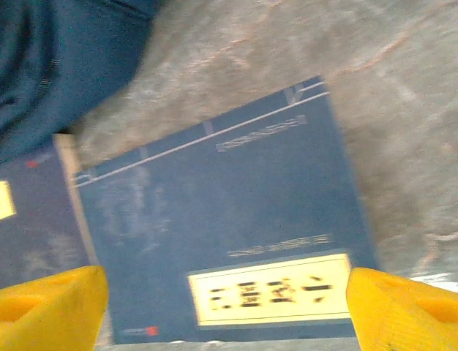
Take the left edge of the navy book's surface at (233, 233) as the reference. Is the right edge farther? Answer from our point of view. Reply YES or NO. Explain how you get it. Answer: Normal (right, down, forward): (-0.40, 0.05, -0.92)
Result: NO
